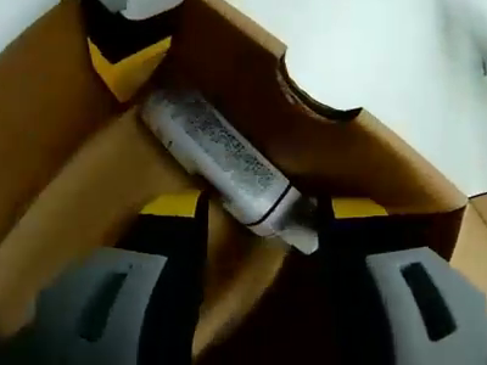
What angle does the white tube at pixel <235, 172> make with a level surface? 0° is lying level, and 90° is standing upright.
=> 1 degree.
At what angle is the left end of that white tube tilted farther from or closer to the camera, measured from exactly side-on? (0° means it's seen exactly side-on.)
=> 2 degrees closer to the camera.
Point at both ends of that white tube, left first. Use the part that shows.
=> <156, 89> and <321, 245>
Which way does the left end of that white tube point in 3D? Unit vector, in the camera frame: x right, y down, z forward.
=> [-0.72, -0.69, -0.09]
